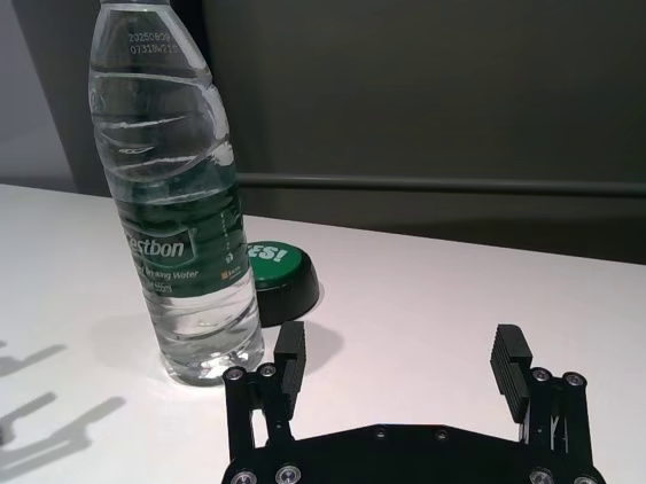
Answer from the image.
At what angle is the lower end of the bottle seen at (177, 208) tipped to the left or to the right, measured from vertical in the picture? 13 degrees right
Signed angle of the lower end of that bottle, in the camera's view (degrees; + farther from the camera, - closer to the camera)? 22
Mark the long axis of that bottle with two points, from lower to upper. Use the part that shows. (219, 382) and (129, 0)
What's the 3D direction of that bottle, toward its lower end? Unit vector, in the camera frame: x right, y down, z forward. [0.06, 0.91, 0.42]
